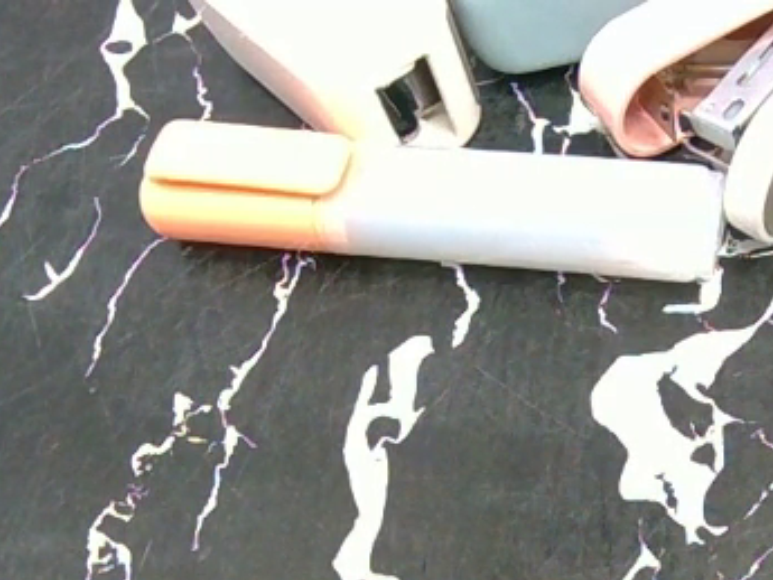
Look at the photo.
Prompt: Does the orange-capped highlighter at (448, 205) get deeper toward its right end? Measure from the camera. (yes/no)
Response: No.

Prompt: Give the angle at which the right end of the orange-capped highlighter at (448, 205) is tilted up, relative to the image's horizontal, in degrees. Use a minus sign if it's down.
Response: -6

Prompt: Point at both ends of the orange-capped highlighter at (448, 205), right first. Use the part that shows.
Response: (723, 235) and (138, 173)

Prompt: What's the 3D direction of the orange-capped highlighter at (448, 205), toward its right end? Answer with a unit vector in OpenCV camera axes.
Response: (0.92, 0.08, -0.37)

